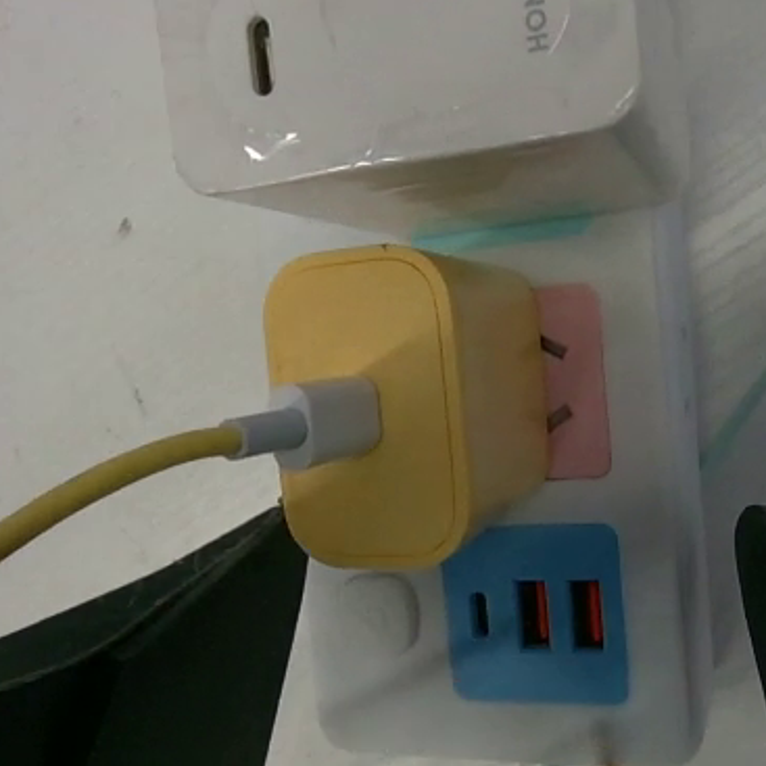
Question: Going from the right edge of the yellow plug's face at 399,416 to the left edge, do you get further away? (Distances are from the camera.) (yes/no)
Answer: yes

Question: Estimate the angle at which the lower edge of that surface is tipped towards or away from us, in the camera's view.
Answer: 6° away from us

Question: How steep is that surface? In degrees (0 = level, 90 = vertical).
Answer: 2°

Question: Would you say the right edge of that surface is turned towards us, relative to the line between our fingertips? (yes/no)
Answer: yes

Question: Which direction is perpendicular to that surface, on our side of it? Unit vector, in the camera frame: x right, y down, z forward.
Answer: [-0.41, 0.06, -0.91]

